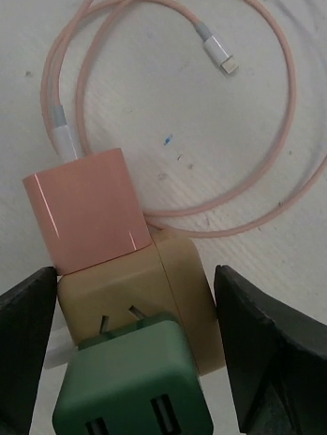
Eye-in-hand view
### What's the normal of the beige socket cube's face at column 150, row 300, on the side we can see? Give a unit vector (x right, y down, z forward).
(0.11, -0.01, -0.99)

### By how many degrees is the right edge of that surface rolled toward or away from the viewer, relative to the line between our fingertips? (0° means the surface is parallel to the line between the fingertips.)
Away from the viewer by 4°

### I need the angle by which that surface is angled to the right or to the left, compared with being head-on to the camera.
To the right by 4°

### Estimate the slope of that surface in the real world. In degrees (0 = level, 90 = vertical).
5°

